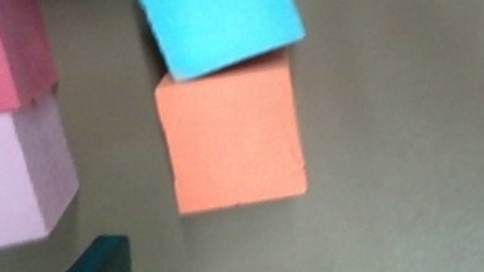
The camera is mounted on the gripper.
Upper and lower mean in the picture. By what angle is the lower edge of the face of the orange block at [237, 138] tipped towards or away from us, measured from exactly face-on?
19° away from us
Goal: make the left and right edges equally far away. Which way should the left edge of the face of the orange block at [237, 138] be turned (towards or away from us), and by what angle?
Turn it 4° towards us
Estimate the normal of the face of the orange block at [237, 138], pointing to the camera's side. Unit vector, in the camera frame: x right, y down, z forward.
(-0.06, 0.32, -0.94)
